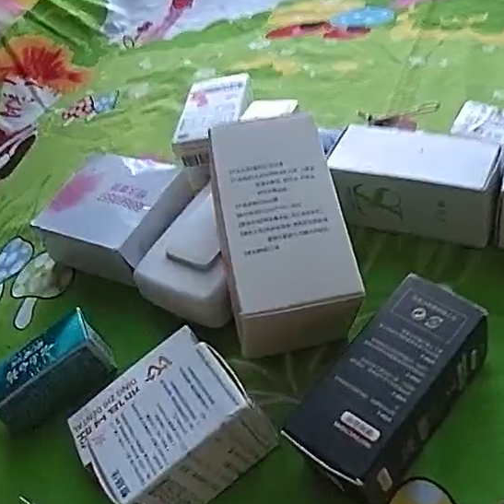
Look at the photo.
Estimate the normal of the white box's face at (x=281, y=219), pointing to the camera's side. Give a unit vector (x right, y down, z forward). (0.00, -0.47, -0.88)
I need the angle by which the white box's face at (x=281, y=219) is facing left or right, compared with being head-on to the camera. 3 degrees right
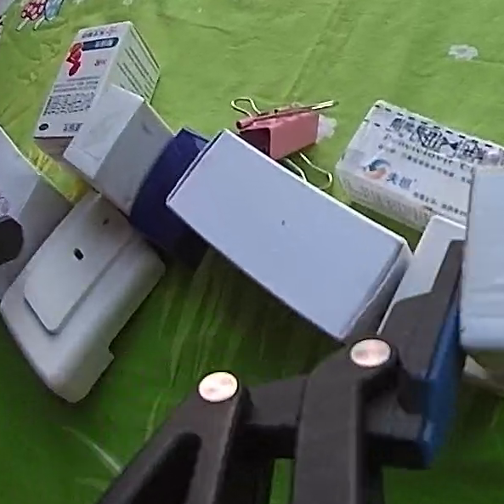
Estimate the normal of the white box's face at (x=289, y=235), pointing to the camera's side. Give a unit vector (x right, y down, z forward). (-0.45, -0.32, -0.83)
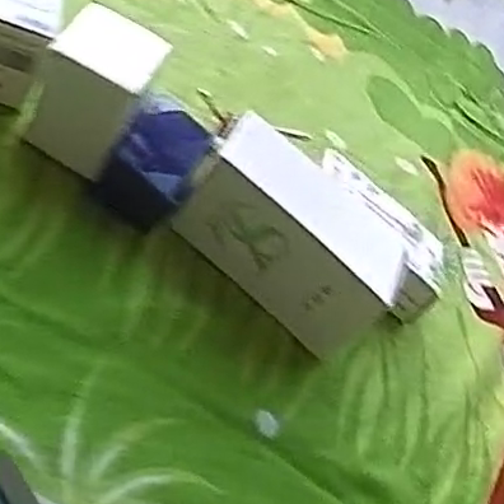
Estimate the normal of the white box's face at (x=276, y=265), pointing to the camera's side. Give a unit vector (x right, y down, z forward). (-0.32, 0.52, -0.79)
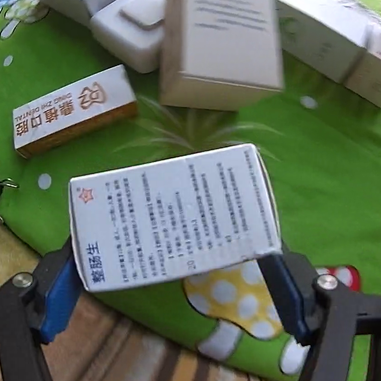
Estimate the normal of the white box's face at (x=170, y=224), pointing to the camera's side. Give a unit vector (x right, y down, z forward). (0.06, -0.18, -0.98)
